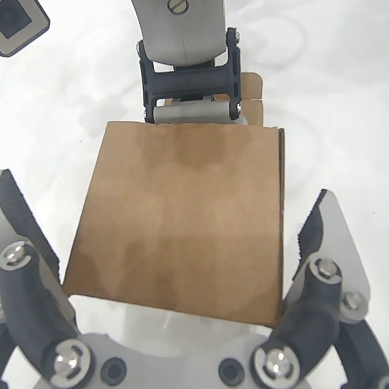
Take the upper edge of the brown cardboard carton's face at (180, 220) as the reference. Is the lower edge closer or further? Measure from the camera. Closer.
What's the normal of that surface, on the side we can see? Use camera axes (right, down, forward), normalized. (-0.07, -0.38, -0.92)
